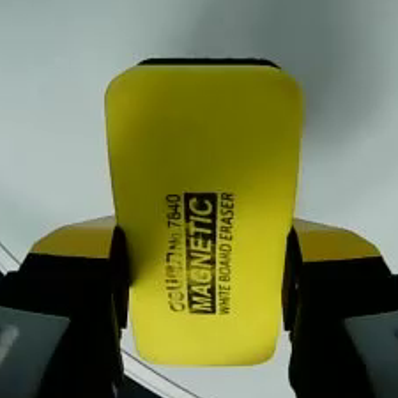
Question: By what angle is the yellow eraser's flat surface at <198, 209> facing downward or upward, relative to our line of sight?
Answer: 24° down

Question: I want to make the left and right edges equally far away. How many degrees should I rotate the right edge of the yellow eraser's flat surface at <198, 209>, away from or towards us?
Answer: 0°

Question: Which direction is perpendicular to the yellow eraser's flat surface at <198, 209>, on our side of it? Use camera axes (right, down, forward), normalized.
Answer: [0.00, 0.39, -0.92]

